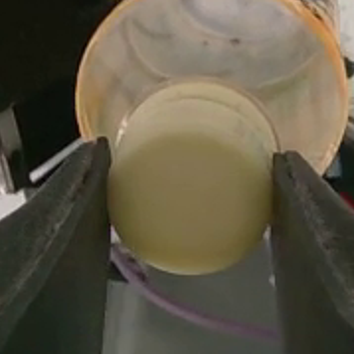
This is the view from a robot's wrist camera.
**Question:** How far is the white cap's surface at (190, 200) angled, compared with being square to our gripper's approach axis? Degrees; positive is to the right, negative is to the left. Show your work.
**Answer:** Normal (right, down, forward): [-0.11, 0.29, -0.95]
Fingers: [0.02, -0.85, 0.53]
Result: -6

